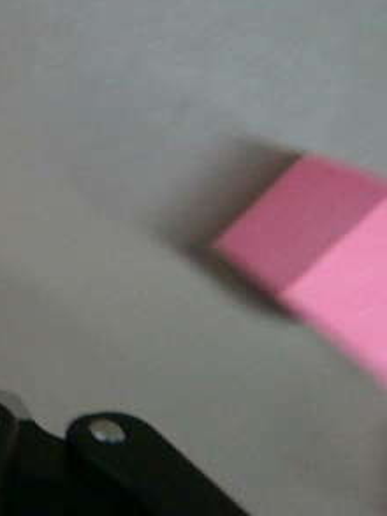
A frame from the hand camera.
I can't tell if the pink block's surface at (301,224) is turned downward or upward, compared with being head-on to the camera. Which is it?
up

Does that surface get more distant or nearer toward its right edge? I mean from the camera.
nearer

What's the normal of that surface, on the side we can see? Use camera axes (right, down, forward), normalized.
(-0.66, -0.57, -0.50)

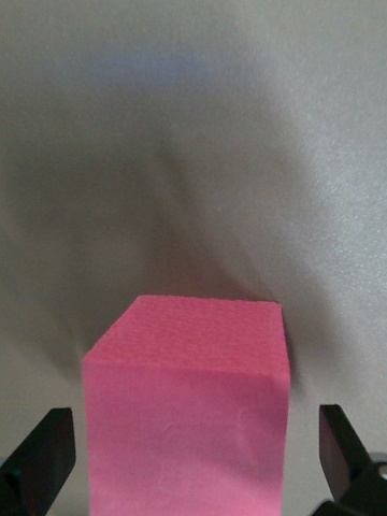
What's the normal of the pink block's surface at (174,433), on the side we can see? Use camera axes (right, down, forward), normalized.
(-0.13, 0.17, -0.98)

